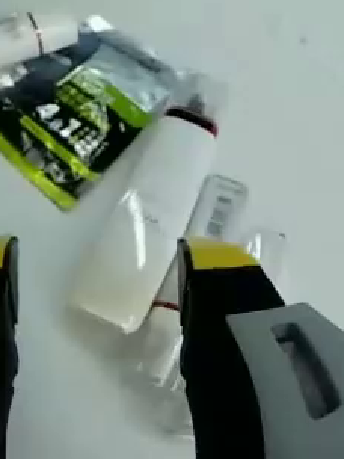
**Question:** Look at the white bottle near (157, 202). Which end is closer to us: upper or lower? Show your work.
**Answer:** Ends: lower (98, 320); upper (207, 78)
Axis, upper to lower (right, down, forward): x=-0.34, y=0.86, z=-0.39
Result: Lower.

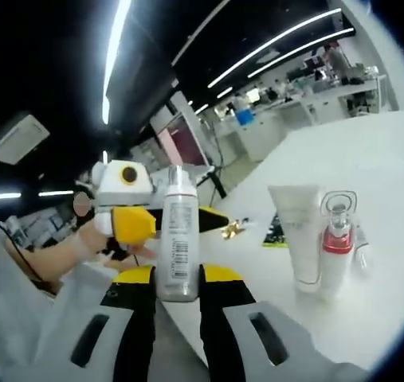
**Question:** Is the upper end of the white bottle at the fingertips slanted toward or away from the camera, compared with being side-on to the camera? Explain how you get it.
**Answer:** Ends: upper (182, 165); lower (177, 302)
Axis, lower to upper (right, down, forward): x=-0.05, y=-0.82, z=0.56
Result: Away.

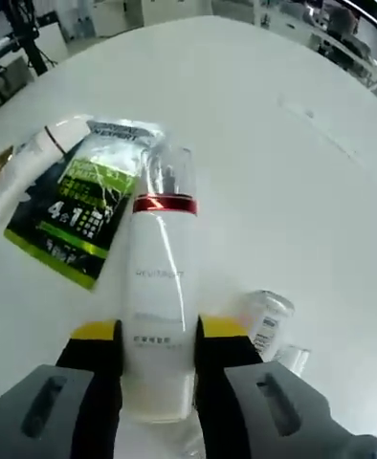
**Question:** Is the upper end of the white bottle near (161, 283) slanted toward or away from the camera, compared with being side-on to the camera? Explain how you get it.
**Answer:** Ends: upper (162, 141); lower (159, 422)
Axis, lower to upper (right, down, forward): x=-0.04, y=-0.92, z=0.38
Result: Away.

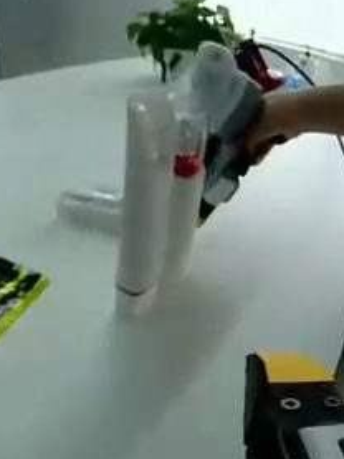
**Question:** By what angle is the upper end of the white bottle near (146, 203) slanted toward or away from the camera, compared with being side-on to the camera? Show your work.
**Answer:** Ends: upper (153, 89); lower (131, 317)
Axis, lower to upper (right, down, forward): x=0.13, y=-0.84, z=-0.52
Result: Toward by 31 deg.

